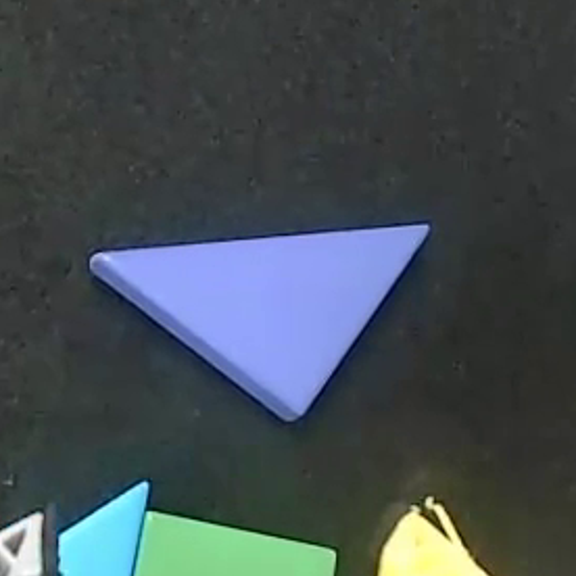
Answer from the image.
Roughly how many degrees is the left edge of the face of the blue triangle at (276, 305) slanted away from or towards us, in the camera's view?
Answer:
18 degrees towards
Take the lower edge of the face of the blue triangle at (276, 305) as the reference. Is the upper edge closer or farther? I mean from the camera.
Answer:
farther
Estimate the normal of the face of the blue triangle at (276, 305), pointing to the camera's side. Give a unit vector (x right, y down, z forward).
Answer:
x=0.30, y=-0.29, z=-0.91
